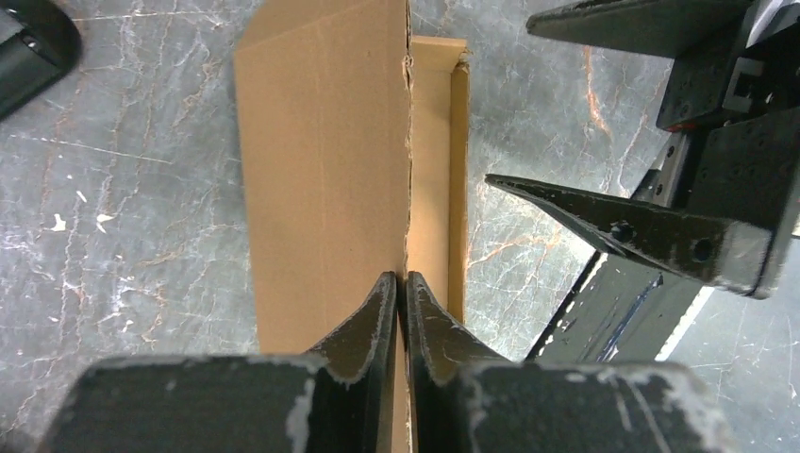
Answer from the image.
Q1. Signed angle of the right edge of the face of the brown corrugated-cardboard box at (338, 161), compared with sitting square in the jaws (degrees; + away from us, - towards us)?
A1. -51

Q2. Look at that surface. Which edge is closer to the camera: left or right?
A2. Right.

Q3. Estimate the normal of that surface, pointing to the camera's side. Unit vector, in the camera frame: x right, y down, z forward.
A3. [-0.79, 0.10, -0.61]

